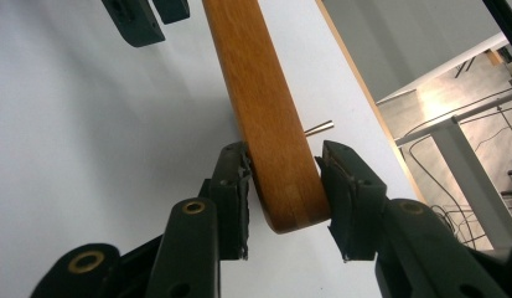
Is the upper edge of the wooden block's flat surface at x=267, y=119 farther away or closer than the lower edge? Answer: Farther away.
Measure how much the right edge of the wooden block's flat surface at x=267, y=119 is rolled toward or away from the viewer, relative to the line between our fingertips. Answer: Toward by 1°.
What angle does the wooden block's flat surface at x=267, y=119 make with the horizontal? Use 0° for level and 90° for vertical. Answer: 36°.
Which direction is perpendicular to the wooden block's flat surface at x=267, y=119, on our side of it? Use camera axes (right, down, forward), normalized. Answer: [-0.03, -0.22, -0.98]
